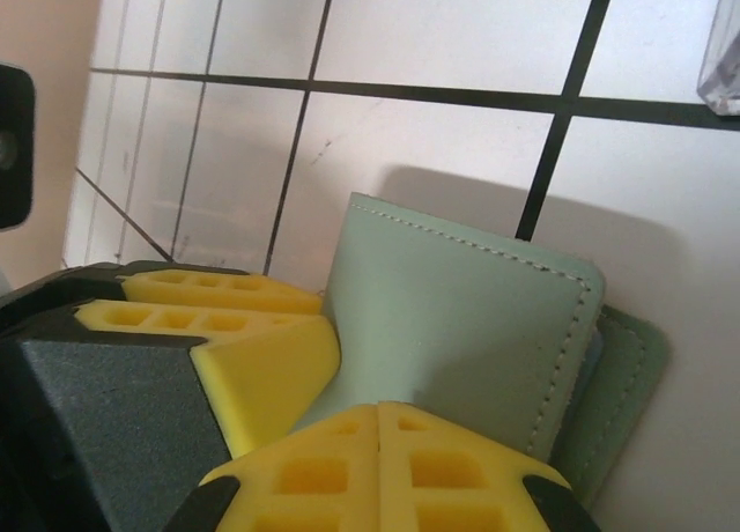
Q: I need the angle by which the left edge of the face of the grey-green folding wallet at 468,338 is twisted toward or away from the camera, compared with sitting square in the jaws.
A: 47° away from the camera.
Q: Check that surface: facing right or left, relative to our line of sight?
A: Left.
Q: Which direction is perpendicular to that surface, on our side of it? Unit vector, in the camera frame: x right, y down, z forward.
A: x=-0.74, y=-0.06, z=-0.67
